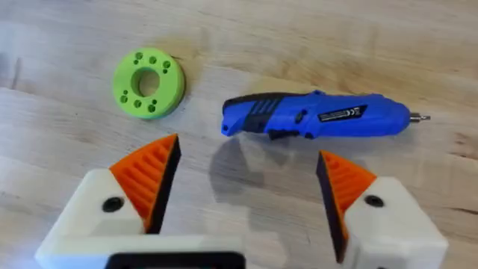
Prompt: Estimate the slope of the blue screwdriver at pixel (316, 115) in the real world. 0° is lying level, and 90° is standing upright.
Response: 3°

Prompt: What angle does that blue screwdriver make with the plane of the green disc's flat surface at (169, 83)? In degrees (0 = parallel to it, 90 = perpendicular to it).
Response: 4°

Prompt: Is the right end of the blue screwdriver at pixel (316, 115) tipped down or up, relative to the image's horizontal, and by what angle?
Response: Down by 1°

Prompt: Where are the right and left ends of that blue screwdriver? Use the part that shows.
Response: (430, 117) and (222, 114)

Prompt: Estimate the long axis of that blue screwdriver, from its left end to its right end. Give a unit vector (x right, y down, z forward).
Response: x=0.98, y=0.03, z=-0.18

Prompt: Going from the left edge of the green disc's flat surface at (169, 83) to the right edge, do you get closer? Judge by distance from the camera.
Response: Yes

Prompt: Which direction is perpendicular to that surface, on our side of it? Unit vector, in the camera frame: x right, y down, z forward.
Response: x=-0.12, y=-0.05, z=-0.99

